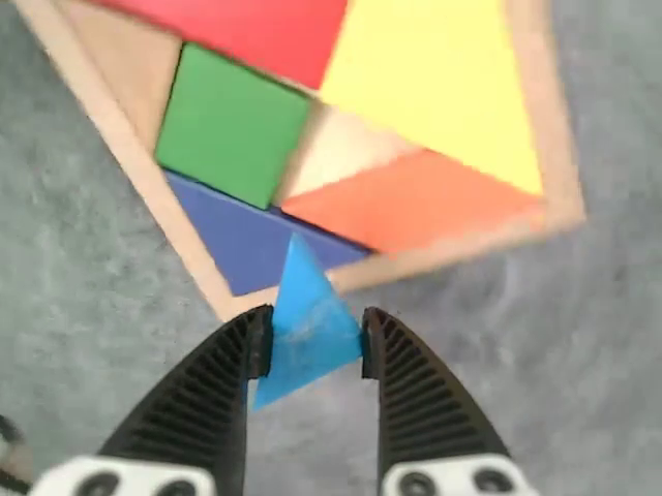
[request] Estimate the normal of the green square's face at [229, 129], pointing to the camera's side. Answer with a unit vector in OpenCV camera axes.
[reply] [-0.10, 0.48, -0.87]
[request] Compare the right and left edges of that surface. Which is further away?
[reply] left
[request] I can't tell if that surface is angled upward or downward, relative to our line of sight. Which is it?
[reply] down
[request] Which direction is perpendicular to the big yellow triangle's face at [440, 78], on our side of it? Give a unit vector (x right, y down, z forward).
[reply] [-0.07, 0.46, -0.88]
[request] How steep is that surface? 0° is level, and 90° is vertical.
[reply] 0°
